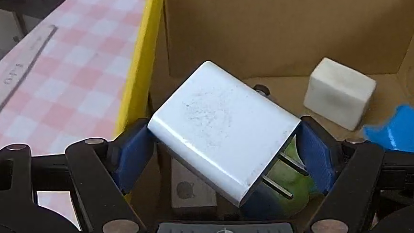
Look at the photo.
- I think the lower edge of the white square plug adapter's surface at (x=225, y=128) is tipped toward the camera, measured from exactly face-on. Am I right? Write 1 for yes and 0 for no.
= 1
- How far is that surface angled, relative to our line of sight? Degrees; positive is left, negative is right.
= 0
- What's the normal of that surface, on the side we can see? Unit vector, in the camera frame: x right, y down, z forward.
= (-0.05, -0.45, -0.89)
